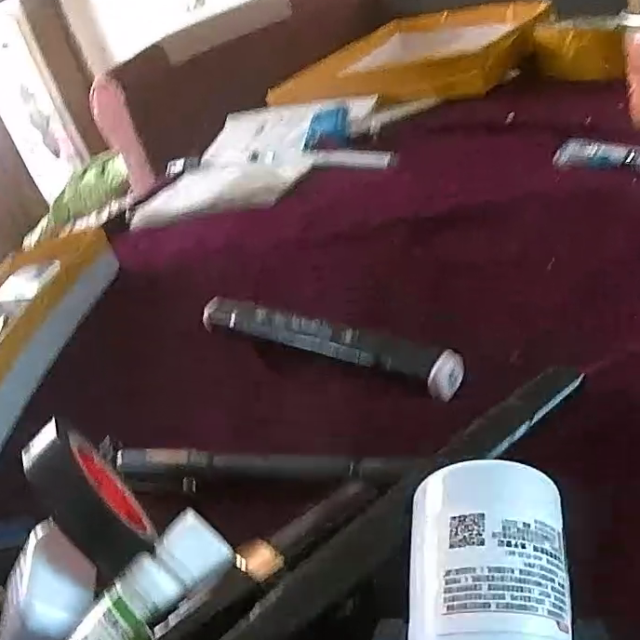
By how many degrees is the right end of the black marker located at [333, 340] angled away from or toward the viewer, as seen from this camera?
46° toward the viewer
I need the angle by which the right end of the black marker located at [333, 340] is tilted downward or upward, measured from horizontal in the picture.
15° downward
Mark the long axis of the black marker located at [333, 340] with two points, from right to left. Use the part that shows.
[463, 376] and [204, 308]
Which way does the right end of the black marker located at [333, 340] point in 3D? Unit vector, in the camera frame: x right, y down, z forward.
[0.69, 0.17, -0.71]
